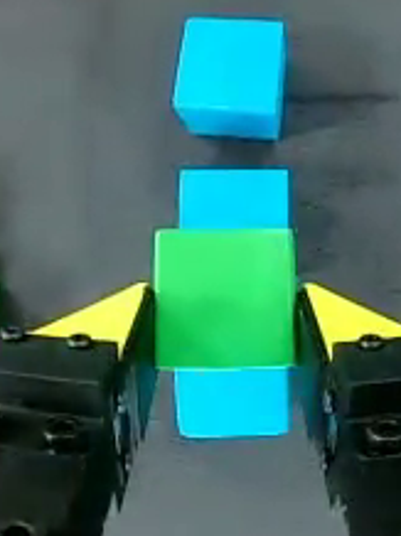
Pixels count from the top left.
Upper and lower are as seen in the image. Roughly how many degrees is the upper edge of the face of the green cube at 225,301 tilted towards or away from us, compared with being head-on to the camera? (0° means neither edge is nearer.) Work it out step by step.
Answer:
Normal (right, down, forward): (-0.08, -0.08, -0.99)
Result: away from us by 1°
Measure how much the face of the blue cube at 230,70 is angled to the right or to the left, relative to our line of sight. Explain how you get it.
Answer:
Normal (right, down, forward): (-0.18, 0.00, -0.98)
Result: to the left by 8°
